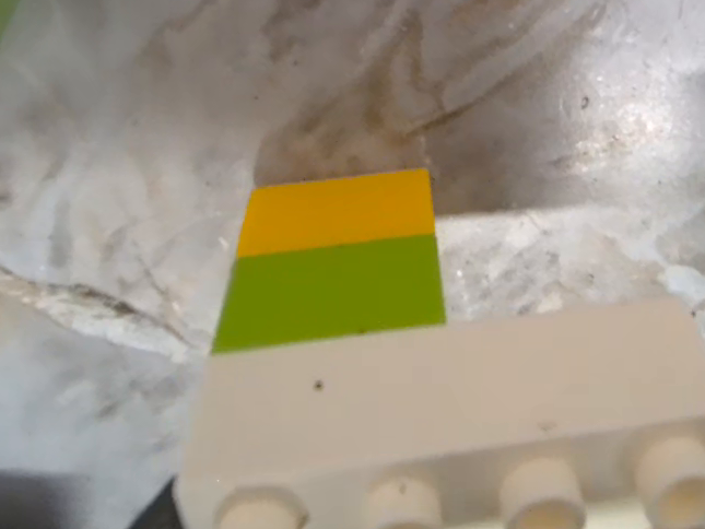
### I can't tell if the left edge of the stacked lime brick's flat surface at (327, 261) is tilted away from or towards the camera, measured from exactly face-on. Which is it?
Away.

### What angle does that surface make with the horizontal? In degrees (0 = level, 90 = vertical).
89°.

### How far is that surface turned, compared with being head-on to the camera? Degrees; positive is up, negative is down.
52

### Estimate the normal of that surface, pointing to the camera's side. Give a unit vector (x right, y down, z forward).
(-0.12, -0.77, -0.62)

